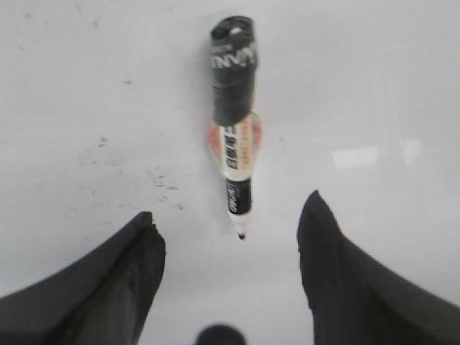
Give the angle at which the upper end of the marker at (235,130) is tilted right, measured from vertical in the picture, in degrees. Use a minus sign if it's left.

-2

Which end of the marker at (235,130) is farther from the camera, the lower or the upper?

The lower end.

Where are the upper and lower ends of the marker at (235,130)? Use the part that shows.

(230,16) and (240,239)

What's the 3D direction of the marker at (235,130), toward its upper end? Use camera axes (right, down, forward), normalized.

(-0.04, -0.73, -0.69)

